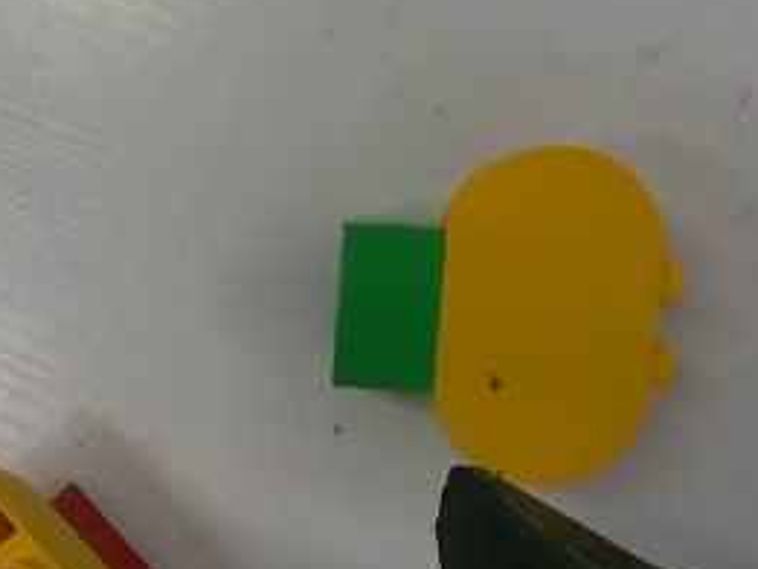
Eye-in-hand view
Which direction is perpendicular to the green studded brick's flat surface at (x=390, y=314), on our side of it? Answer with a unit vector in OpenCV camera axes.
(-0.02, 0.07, -1.00)

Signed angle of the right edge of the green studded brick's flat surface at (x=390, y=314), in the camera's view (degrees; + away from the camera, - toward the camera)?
0

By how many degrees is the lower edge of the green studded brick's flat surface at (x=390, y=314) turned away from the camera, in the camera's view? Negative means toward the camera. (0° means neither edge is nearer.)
6

